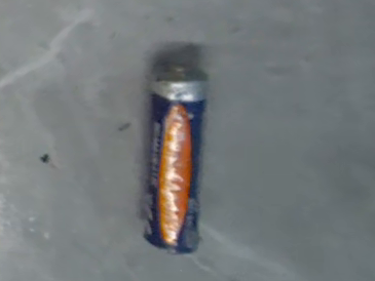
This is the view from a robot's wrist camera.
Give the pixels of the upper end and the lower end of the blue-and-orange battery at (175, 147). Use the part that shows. (182, 47) and (168, 250)
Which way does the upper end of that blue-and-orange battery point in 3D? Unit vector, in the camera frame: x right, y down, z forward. (0.12, -0.92, -0.37)
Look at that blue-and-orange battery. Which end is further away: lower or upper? The lower end
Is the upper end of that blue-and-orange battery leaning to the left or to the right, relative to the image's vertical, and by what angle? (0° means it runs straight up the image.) 4° to the right
